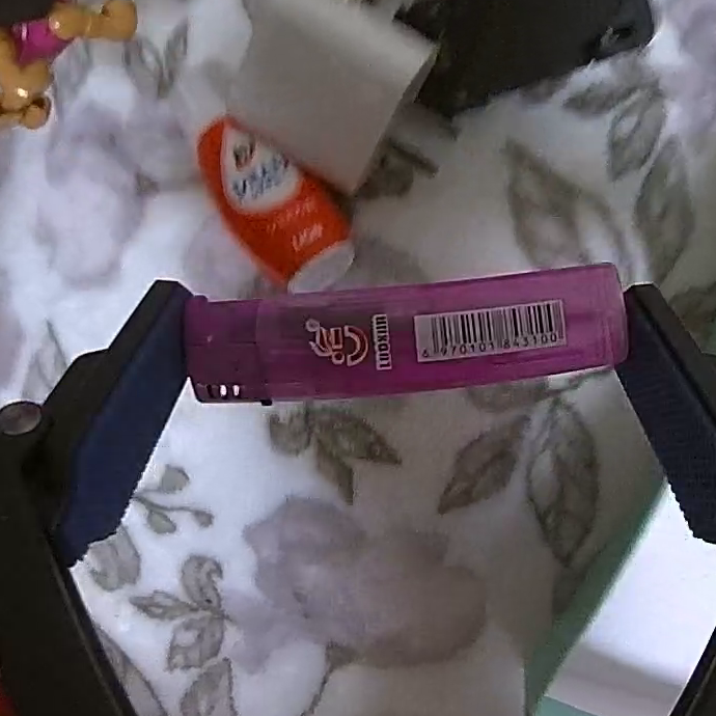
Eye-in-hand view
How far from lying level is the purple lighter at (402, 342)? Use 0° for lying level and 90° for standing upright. 8°
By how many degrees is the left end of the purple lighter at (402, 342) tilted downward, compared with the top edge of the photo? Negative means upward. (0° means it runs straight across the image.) 6
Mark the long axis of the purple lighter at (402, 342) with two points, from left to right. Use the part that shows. (177, 358) and (625, 307)
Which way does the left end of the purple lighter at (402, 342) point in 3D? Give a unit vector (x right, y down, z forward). x=-0.99, y=0.10, z=0.07
